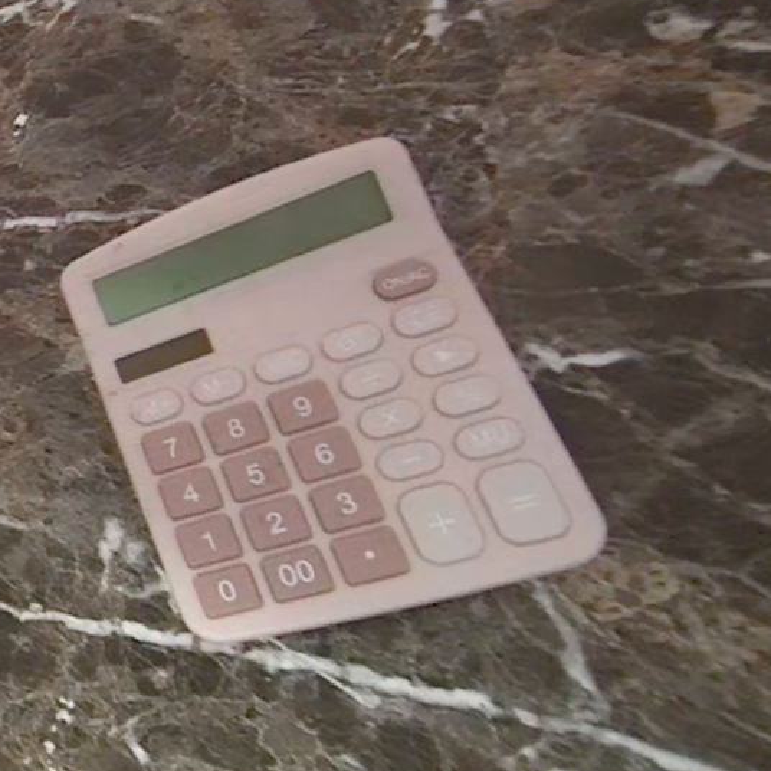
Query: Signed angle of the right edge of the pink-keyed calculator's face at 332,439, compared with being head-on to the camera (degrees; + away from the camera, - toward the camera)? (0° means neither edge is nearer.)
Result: 1
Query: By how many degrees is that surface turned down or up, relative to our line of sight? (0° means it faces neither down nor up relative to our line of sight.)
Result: 14° up
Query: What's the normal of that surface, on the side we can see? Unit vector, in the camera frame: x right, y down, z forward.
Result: x=0.04, y=-0.28, z=-0.96
